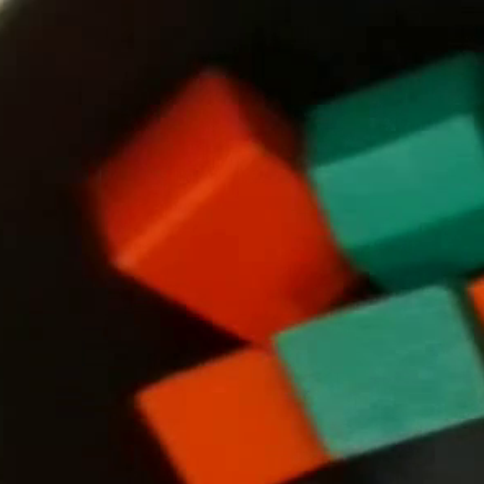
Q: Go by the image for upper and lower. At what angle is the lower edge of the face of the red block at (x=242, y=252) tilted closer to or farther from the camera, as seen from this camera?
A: Farther from the camera by 37°.
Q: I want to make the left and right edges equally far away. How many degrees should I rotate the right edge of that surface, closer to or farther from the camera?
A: Turn it closer to the camera by 8°.
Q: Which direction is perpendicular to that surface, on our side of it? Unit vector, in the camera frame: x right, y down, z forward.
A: [0.11, 0.59, -0.80]
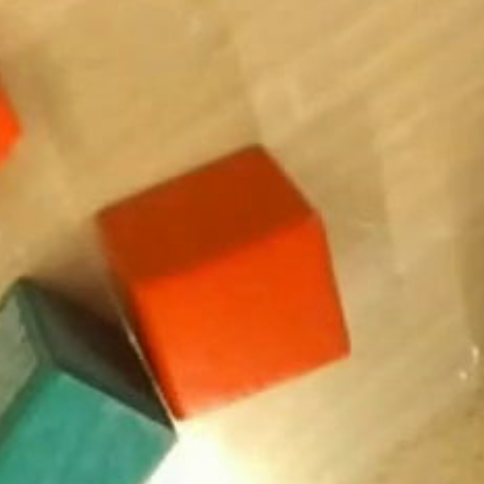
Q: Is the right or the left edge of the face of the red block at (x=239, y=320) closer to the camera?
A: The left edge.
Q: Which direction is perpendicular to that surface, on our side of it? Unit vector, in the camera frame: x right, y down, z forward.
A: [0.26, 0.37, -0.89]
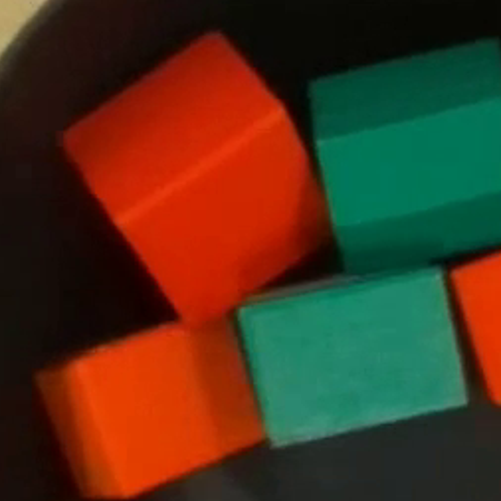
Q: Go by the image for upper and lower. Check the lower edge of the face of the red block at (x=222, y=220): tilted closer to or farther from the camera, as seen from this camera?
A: Farther from the camera.
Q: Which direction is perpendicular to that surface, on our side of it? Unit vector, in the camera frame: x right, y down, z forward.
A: [0.35, 0.50, -0.79]
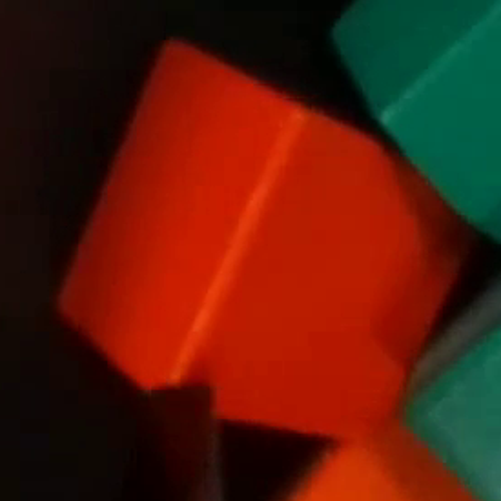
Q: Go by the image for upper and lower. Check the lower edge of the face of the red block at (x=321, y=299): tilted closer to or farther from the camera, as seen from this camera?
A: Farther from the camera.
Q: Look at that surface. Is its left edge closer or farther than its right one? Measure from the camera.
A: Closer.
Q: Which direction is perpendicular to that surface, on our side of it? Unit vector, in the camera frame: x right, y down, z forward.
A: [0.51, 0.41, -0.76]
